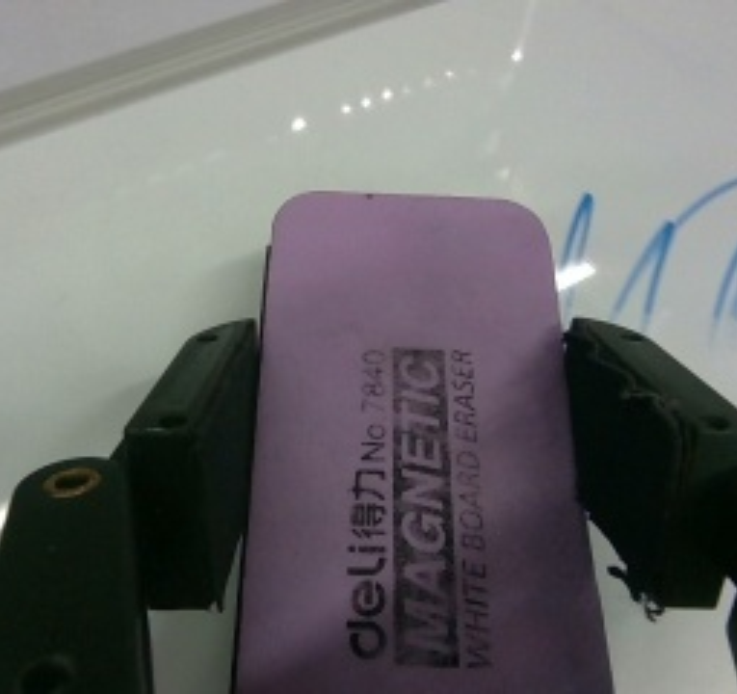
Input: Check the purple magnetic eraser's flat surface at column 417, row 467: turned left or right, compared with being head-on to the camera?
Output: Right
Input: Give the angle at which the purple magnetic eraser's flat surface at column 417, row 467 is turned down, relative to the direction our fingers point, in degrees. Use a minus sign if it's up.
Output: -43
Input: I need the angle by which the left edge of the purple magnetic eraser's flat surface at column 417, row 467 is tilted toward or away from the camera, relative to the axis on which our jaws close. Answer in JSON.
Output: {"direction": "toward", "degrees": 3}
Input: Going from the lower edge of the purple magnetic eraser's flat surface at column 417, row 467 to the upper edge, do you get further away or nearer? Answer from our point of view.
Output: Further away
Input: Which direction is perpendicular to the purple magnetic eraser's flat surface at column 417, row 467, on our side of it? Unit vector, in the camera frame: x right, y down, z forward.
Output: [0.07, -0.44, -0.90]
